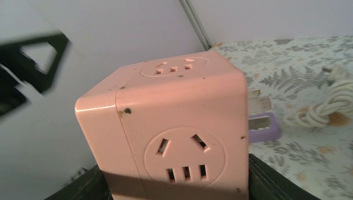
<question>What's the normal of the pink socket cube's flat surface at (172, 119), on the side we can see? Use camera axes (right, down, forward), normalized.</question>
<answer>[-0.02, 0.38, -0.93]</answer>
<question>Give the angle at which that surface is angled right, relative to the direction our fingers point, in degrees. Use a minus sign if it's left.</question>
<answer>1</answer>
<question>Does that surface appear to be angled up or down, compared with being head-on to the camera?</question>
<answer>Down</answer>
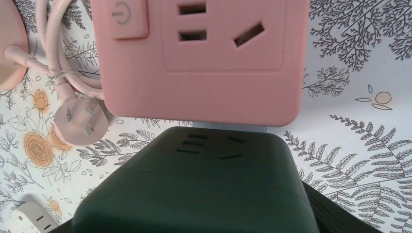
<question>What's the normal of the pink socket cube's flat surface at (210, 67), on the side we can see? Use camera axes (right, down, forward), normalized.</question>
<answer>[-0.28, 0.25, -0.93]</answer>
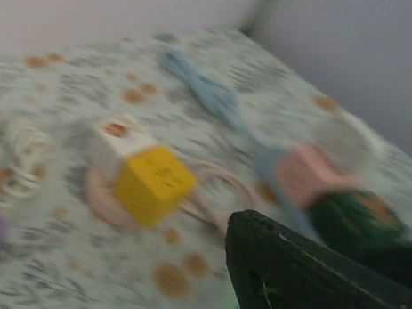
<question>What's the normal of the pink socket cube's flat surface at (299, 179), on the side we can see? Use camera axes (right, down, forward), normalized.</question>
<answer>[-0.83, 0.09, -0.54]</answer>
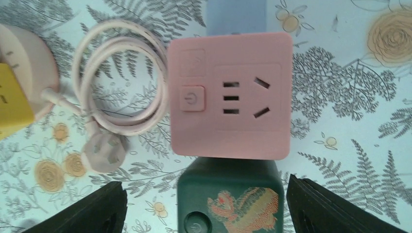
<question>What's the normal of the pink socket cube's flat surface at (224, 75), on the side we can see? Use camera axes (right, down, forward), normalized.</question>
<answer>[-0.19, 0.11, -0.98]</answer>
